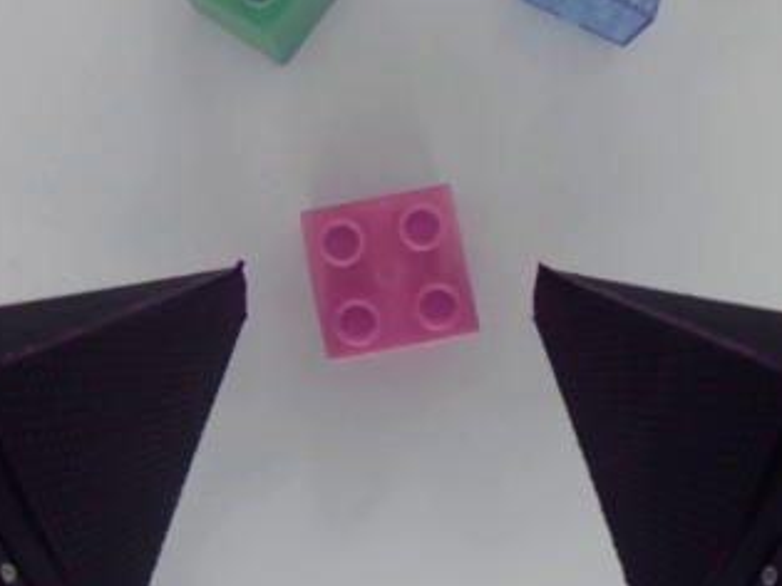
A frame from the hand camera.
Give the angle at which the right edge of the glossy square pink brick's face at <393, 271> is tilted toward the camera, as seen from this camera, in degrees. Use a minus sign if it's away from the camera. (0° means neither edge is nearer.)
-1

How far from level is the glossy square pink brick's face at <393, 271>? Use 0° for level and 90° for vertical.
1°

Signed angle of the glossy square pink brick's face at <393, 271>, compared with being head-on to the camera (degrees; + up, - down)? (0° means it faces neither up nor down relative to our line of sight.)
0

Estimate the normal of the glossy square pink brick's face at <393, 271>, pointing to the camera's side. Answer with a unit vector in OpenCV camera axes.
[0.01, 0.04, -1.00]

